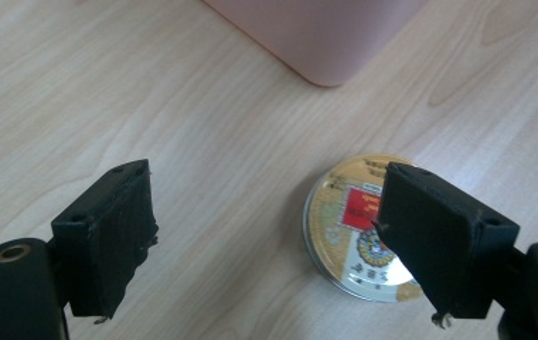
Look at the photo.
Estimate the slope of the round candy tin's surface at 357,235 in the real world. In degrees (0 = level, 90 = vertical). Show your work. Normal (right, down, forward): (0.05, -0.28, -0.96)
Up: (0.05, -0.27, -0.96)
Result: 0°
